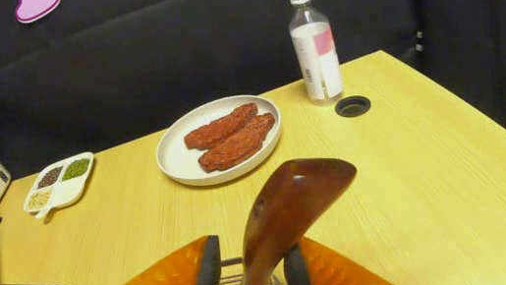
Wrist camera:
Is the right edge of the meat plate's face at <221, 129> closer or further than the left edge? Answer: closer
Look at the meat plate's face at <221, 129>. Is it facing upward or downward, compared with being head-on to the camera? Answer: upward
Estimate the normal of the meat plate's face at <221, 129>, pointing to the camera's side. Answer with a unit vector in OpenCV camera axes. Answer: (-0.38, -0.69, -0.61)
